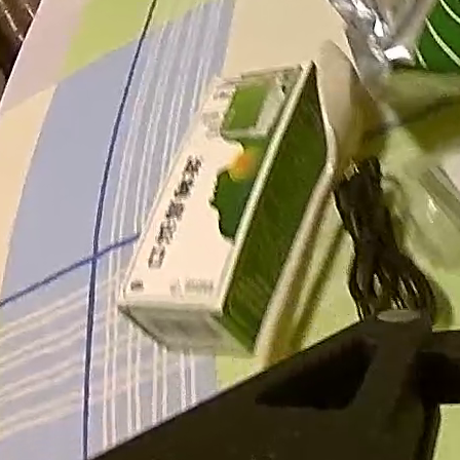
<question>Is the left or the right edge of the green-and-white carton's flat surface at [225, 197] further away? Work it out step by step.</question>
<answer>Normal (right, down, forward): [-0.53, -0.57, -0.62]
Result: left</answer>
